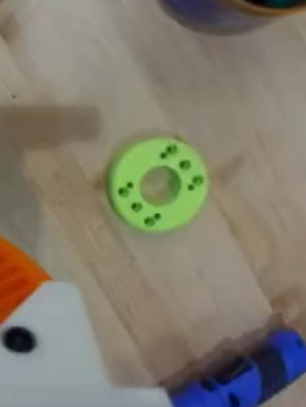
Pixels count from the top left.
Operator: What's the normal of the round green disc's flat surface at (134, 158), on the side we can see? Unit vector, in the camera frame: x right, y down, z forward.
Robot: x=0.38, y=0.16, z=-0.91
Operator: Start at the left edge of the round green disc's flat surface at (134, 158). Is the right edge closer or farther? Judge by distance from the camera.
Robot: Farther.
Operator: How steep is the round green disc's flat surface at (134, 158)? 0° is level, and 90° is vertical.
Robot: 1°.
